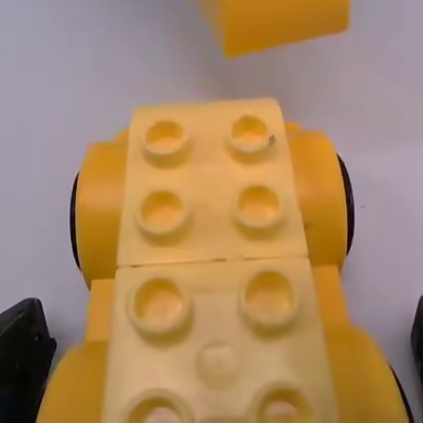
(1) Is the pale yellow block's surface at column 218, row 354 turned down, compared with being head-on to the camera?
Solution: No.
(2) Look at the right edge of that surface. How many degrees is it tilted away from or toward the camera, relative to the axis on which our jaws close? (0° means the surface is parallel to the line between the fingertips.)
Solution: 0 deg.
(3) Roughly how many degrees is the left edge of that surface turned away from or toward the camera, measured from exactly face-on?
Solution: 2 deg away.
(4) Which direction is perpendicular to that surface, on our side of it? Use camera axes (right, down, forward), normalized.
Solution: x=-0.04, y=-0.52, z=-0.85
